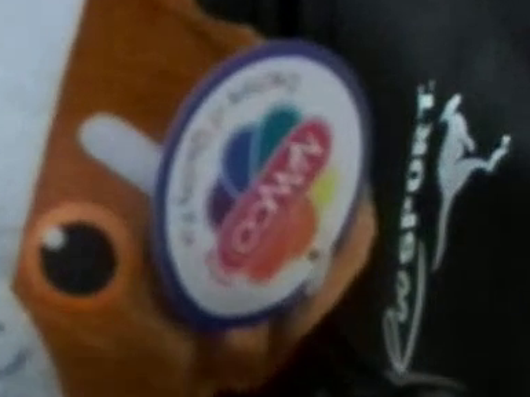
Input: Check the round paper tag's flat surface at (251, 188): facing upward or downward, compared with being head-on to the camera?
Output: down
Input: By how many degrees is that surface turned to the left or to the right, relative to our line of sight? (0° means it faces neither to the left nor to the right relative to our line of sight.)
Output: 35° right
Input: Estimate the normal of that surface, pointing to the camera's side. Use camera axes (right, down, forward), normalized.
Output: x=0.58, y=0.21, z=-0.79
